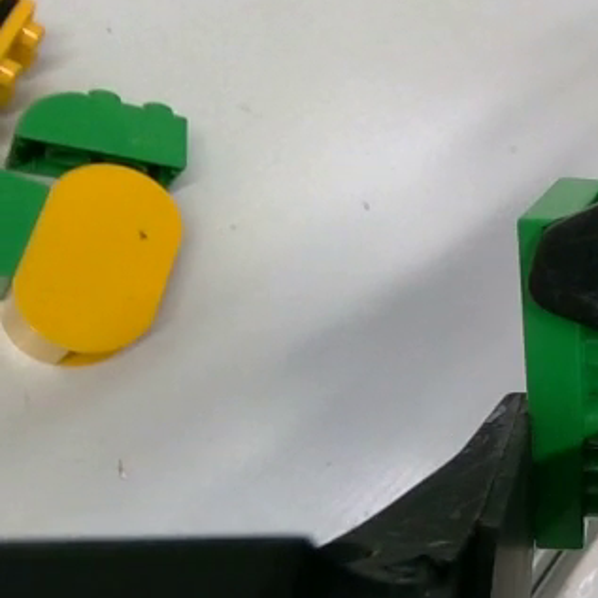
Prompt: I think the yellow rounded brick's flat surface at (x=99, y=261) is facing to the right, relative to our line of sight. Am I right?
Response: Yes.

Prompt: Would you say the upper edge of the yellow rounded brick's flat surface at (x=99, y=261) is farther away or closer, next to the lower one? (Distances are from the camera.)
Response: Farther away.

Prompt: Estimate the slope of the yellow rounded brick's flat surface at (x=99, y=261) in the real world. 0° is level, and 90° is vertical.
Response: 1°.

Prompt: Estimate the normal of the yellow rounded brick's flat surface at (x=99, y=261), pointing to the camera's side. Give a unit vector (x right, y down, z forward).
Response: x=0.38, y=-0.21, z=-0.90

